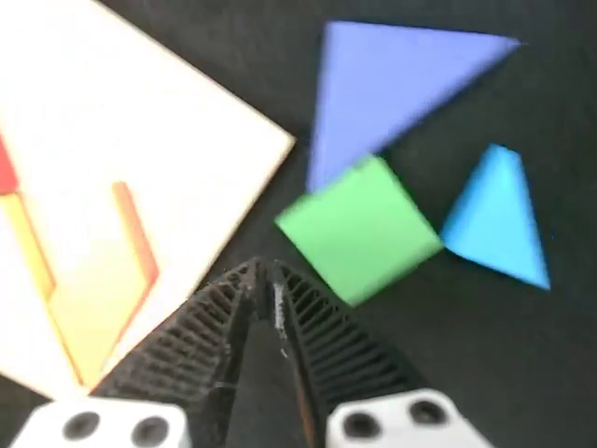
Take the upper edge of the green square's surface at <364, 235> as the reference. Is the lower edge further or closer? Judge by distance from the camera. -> Further.
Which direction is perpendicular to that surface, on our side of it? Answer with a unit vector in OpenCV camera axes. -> (0.02, 0.27, -0.96)
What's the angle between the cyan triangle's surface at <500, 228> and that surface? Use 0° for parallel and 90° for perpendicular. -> 2 deg.
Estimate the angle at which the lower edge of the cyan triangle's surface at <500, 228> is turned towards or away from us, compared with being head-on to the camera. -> 20 deg away.
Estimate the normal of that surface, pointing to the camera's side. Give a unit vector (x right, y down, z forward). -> (0.02, 0.31, -0.95)
